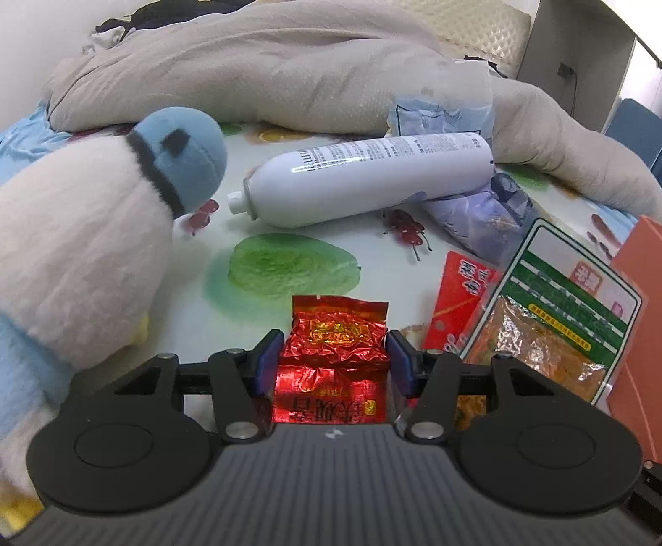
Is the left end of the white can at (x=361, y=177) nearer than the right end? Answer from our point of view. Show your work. Ends: left (x=230, y=207); right (x=493, y=159)
Axis, right to left (right, down, forward): x=-0.95, y=0.26, z=-0.18
Result: Yes.
